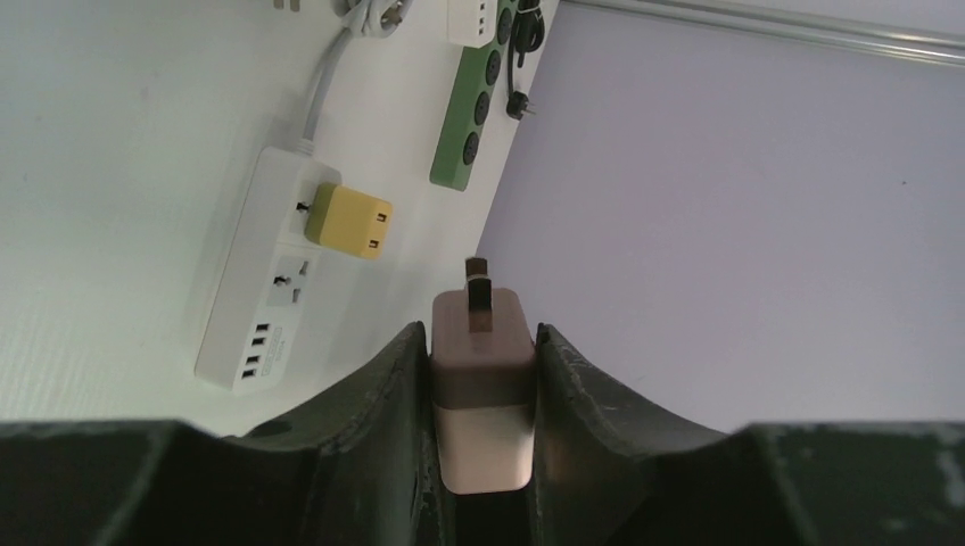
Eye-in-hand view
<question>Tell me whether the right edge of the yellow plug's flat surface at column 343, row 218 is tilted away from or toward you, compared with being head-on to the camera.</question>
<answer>toward me</answer>
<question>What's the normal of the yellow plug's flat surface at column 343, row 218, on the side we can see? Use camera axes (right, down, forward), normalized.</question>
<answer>x=-0.17, y=-0.10, z=-0.98</answer>
